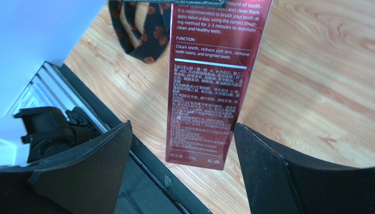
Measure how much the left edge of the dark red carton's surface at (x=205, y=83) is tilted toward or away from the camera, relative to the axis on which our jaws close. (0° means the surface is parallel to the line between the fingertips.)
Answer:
Away by 6 degrees.
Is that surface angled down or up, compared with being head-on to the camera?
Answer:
Down.
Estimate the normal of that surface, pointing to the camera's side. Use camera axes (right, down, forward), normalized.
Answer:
[-0.09, 0.48, -0.87]
